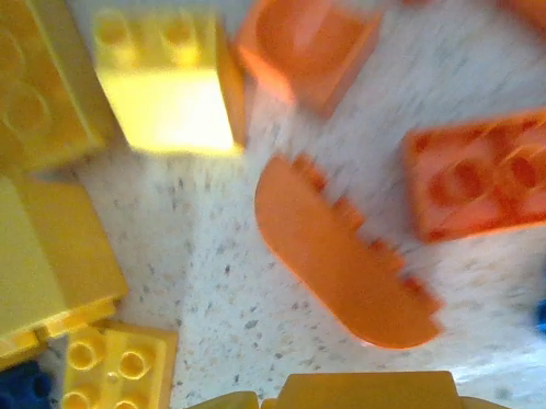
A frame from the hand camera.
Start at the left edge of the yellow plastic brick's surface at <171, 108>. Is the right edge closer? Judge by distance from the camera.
yep
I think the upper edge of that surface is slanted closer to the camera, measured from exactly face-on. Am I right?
yep
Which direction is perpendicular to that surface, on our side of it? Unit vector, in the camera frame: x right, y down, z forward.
[-0.12, 0.70, -0.70]
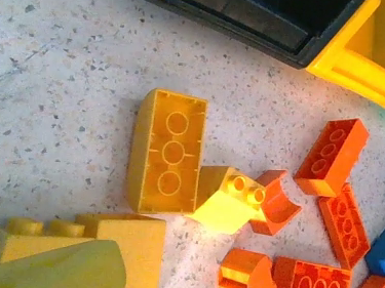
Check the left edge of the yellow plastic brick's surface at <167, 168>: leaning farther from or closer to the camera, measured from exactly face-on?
closer to the camera
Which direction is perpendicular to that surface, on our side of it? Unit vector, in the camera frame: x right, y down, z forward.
[0.46, -0.06, -0.89]
